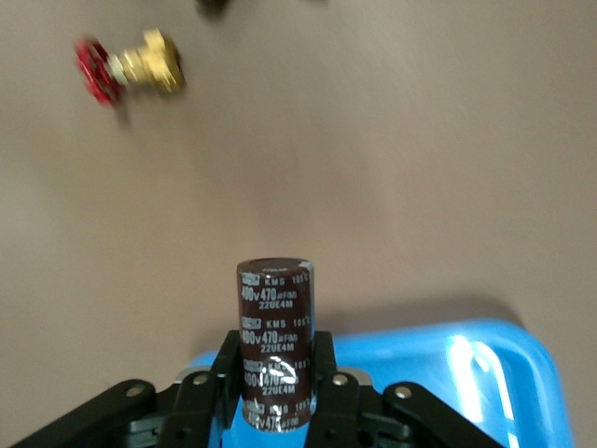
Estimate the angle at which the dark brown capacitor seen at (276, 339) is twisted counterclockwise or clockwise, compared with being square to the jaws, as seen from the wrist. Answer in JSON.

{"direction": "CW", "degrees": 1}

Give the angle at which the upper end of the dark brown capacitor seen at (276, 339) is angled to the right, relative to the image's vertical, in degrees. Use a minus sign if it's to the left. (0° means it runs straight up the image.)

0

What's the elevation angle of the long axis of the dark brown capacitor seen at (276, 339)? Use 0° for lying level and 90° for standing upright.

0°

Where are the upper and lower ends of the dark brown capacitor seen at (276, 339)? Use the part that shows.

(276, 258) and (276, 432)

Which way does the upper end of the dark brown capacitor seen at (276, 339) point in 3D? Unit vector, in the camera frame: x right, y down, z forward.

x=0.01, y=-1.00, z=-0.01

